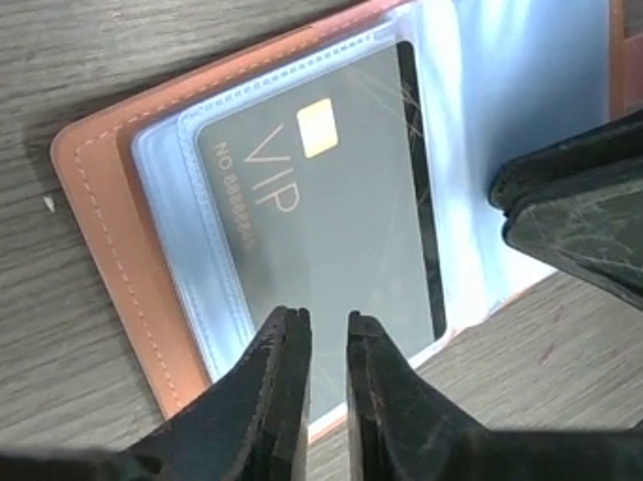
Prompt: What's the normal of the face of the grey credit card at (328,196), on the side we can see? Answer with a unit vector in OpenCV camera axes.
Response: (0.57, 0.34, -0.75)

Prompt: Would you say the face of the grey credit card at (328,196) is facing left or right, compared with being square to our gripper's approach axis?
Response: right

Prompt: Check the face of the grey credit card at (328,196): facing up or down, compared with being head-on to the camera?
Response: down

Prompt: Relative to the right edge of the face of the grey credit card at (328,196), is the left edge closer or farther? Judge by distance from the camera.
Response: closer

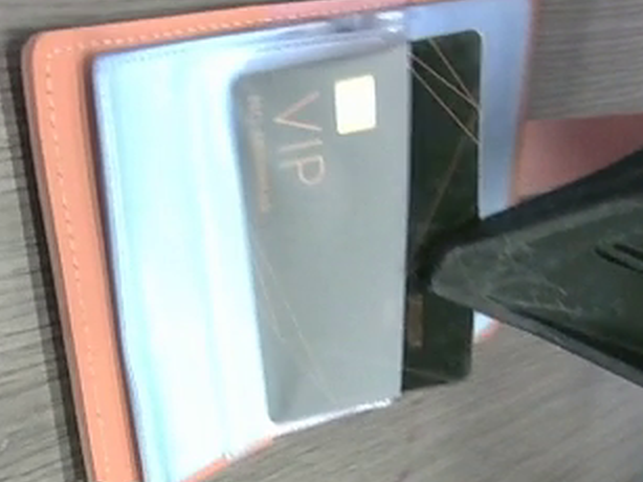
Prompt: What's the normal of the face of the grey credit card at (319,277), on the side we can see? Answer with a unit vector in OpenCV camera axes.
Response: (0.34, 0.28, -0.90)

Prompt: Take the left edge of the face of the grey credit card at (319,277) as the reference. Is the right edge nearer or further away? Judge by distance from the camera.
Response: further away

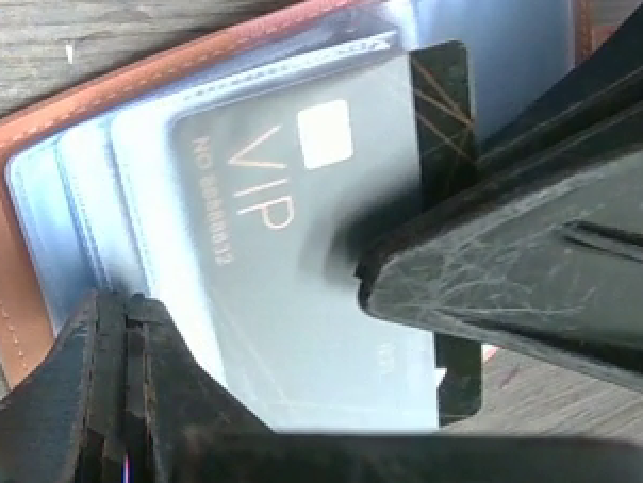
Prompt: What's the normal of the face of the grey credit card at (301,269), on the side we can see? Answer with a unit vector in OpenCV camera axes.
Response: (0.45, 0.36, -0.82)

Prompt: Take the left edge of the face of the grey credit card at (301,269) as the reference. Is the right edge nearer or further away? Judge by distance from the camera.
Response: further away

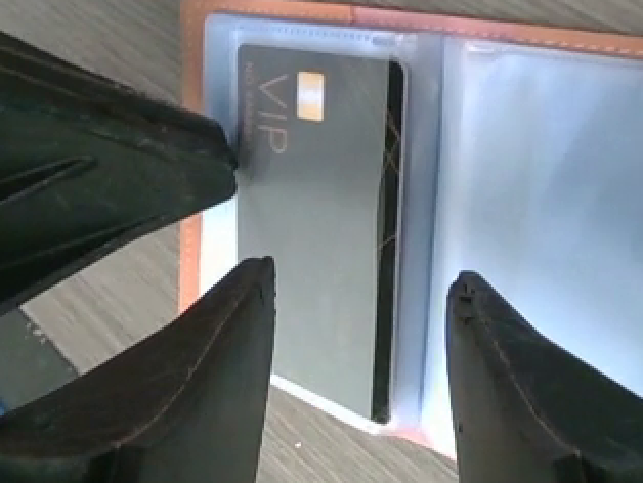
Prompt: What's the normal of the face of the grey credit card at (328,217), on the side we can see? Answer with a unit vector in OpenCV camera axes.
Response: (-0.67, 0.24, -0.70)

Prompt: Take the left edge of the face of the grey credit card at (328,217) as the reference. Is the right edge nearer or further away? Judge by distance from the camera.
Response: nearer

